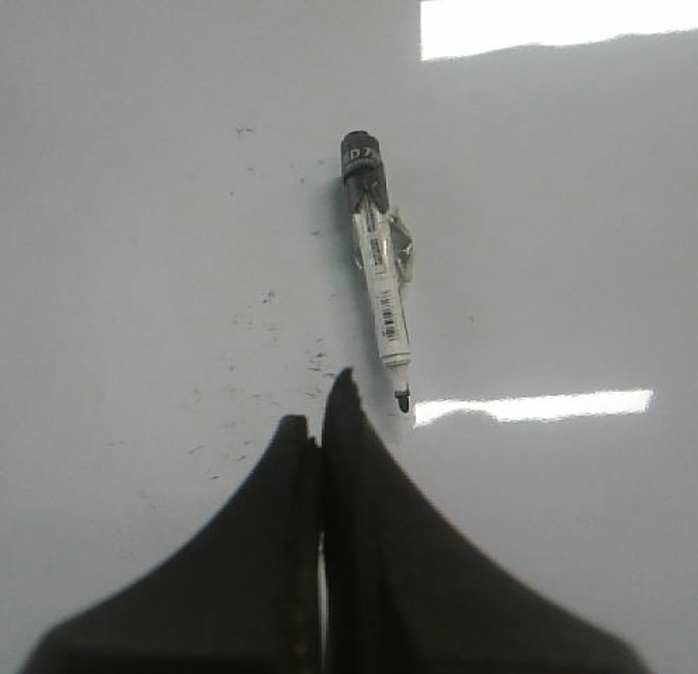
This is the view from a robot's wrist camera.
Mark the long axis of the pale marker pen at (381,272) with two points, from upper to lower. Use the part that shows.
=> (354,131) and (407,411)
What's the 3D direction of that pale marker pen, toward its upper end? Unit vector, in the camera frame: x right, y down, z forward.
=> (-0.17, -0.98, 0.12)
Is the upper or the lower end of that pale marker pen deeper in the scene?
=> The upper end
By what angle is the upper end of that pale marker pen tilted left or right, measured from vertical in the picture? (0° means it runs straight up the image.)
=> Left by 11°
